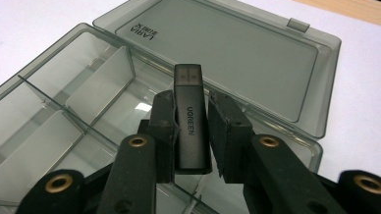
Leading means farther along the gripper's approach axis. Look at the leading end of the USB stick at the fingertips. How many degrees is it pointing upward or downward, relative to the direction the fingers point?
up by 47°
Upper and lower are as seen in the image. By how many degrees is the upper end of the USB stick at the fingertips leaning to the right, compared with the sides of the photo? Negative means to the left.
-4
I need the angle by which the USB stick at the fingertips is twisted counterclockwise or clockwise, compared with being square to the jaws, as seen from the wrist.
CCW by 2°
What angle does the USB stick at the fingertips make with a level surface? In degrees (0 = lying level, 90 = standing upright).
6°
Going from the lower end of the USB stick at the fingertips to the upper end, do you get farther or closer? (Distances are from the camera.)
farther
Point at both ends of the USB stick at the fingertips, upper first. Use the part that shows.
(x=188, y=64) and (x=194, y=174)
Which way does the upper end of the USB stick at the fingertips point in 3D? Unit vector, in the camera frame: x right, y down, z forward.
(-0.05, -0.93, 0.37)
